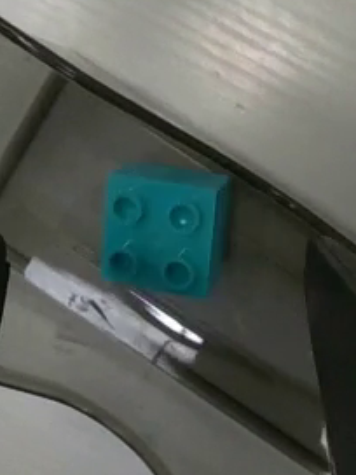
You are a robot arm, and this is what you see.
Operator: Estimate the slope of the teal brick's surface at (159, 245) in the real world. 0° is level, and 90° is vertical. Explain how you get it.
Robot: Normal (right, down, forward): x=-0.23, y=0.21, z=-0.95
Up: x=-0.17, y=0.19, z=-0.97
Result: 4 deg.
